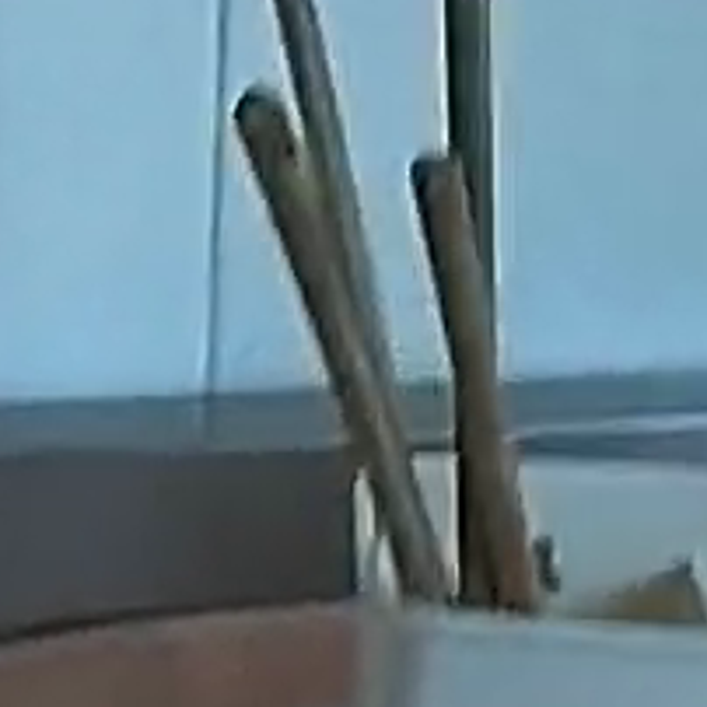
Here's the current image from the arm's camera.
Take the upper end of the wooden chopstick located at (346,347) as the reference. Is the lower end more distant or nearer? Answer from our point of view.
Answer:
More distant
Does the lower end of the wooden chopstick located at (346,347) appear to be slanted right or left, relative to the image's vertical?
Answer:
Right
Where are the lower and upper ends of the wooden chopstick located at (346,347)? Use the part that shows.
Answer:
(434,607) and (256,88)
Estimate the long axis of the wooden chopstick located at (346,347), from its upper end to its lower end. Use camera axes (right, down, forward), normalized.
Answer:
[0.26, 0.76, 0.59]
